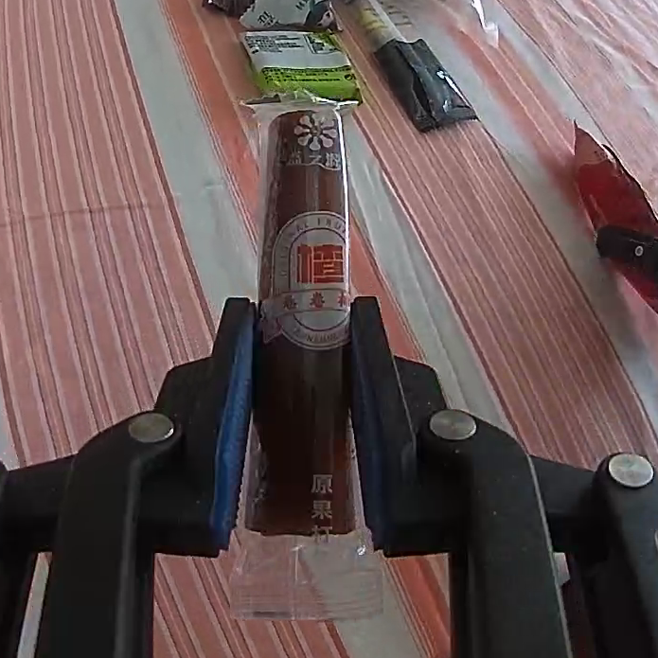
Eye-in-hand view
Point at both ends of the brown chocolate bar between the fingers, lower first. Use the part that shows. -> (x=303, y=535) and (x=306, y=110)
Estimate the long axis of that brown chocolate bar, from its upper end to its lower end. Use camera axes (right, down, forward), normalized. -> x=0.01, y=0.96, z=-0.28
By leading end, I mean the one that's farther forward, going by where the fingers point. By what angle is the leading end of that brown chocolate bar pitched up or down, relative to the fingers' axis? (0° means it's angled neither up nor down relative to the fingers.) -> 42 deg up
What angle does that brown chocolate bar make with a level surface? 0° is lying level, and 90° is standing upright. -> 6 deg
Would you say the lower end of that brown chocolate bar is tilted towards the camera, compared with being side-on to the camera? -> yep
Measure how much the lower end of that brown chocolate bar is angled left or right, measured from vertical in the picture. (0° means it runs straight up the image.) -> 0 deg
